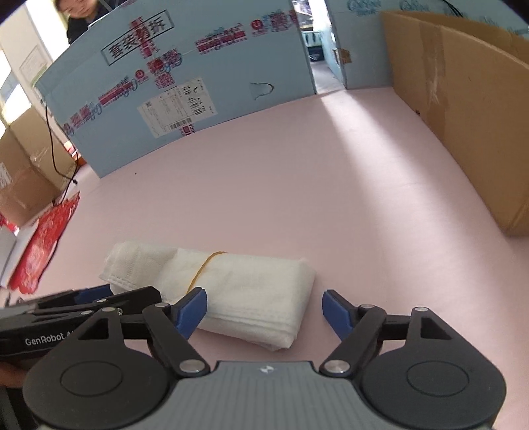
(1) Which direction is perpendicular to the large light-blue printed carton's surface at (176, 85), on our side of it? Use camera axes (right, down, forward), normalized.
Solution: [0.04, 0.71, -0.70]
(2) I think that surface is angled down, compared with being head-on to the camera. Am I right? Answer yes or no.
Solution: yes
